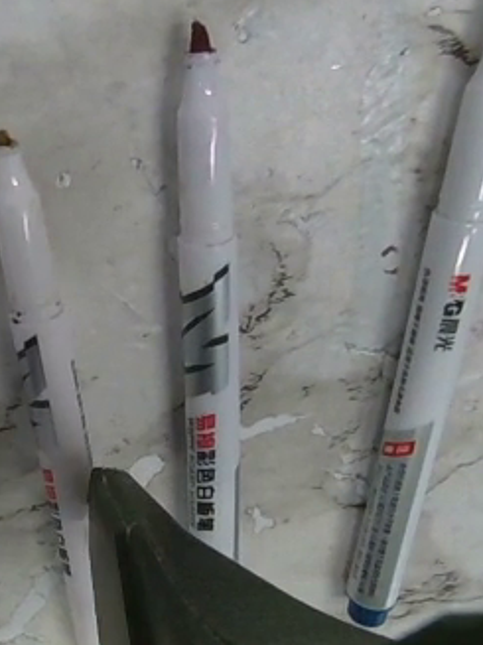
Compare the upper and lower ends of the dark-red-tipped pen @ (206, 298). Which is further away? Lower.
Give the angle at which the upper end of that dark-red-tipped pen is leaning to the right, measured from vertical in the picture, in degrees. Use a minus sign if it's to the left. -1
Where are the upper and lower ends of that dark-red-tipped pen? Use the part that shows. (199, 22) and (211, 558)
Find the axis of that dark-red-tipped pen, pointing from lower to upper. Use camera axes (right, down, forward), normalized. [-0.01, -0.89, -0.45]
